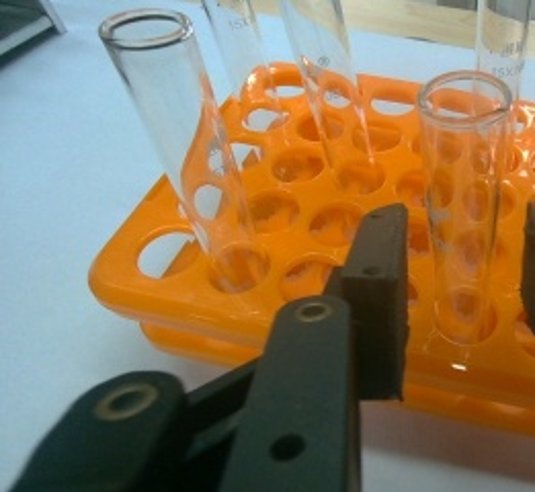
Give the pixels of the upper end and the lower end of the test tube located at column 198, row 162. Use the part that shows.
column 141, row 9 and column 246, row 289
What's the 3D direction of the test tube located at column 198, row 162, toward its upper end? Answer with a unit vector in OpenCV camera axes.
(-0.18, -0.68, -0.71)
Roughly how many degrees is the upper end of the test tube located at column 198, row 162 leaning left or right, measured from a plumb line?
5 degrees right
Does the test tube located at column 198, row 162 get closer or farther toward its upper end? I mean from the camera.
closer
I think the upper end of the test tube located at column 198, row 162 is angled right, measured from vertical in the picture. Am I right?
no
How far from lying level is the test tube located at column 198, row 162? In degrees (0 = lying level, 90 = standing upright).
84 degrees
